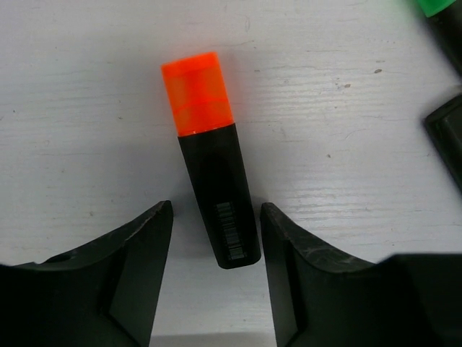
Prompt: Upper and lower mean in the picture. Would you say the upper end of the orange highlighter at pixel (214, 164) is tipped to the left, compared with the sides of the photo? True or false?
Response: True.

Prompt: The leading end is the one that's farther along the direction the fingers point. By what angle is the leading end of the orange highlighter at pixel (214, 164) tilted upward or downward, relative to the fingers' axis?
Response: Up by 55 deg.

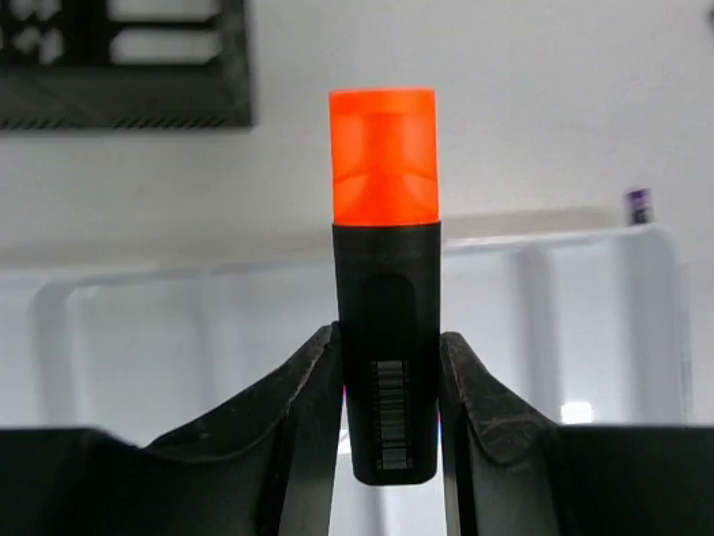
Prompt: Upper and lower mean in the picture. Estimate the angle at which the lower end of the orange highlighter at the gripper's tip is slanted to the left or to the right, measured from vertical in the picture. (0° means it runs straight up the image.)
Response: Right by 3 deg.

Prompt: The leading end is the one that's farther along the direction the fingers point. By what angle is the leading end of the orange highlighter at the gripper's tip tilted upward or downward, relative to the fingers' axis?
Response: Up by 56 deg.

